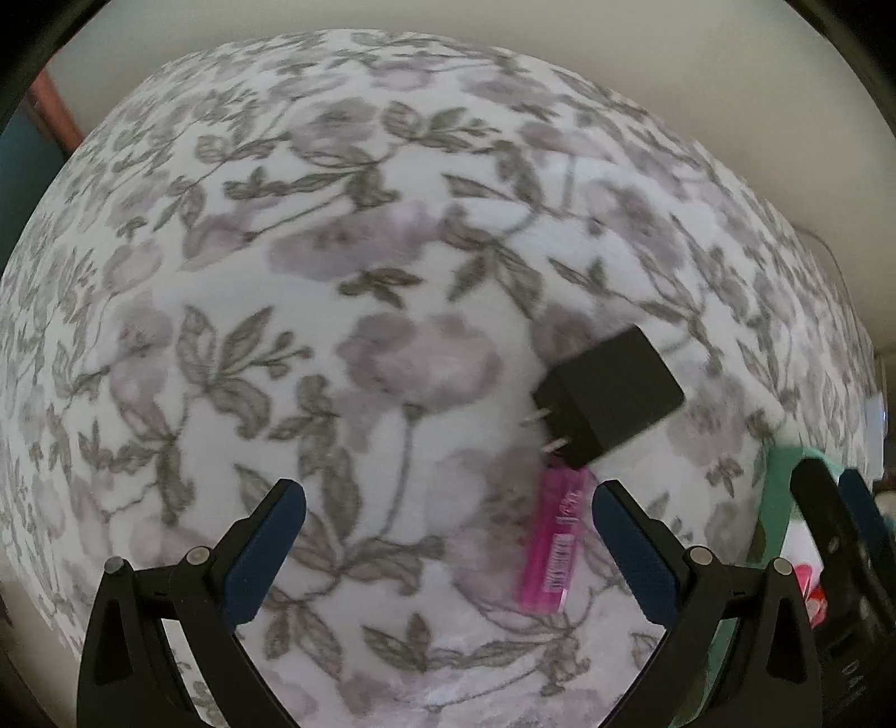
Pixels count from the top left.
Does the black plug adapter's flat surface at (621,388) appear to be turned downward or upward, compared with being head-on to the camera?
Up

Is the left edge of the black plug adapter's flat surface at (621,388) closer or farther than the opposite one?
Closer

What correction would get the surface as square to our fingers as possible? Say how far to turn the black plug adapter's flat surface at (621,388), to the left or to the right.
Turn it 6 degrees left

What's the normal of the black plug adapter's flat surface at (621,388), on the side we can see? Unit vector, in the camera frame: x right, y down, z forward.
x=0.11, y=-0.44, z=-0.89

